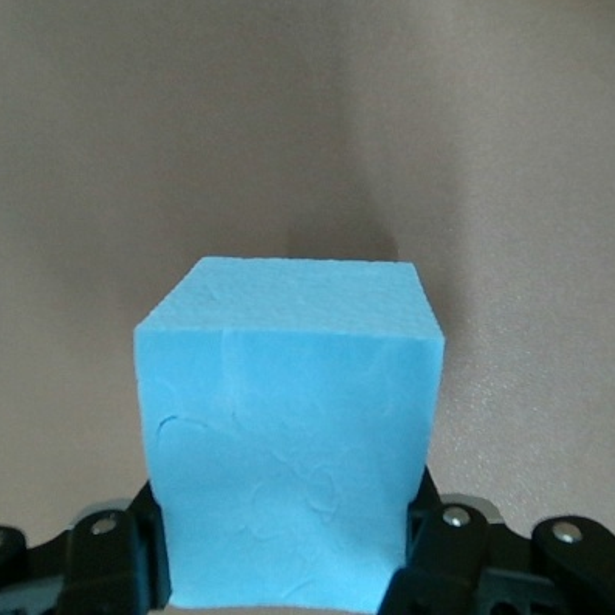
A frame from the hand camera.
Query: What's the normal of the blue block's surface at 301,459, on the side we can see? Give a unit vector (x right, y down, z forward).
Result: [-0.04, 0.31, -0.95]
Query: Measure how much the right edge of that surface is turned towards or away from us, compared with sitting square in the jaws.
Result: 1 deg towards us.
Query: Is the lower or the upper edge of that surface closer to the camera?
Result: The upper edge.
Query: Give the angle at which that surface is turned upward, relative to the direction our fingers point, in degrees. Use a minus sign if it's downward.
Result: -6
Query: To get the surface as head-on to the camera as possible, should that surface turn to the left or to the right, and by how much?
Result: Turn it 3 deg to the right.
